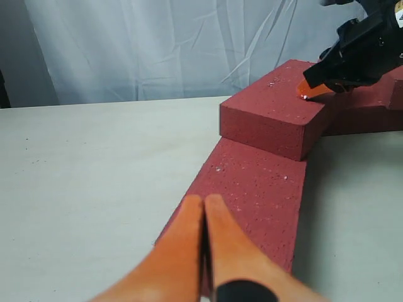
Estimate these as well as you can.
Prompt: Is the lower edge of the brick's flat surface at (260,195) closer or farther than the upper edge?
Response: Closer

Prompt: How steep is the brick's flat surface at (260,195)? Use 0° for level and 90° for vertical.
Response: 2°

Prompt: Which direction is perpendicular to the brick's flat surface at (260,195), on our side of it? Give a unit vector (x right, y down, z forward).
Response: x=0.01, y=-0.84, z=-0.54

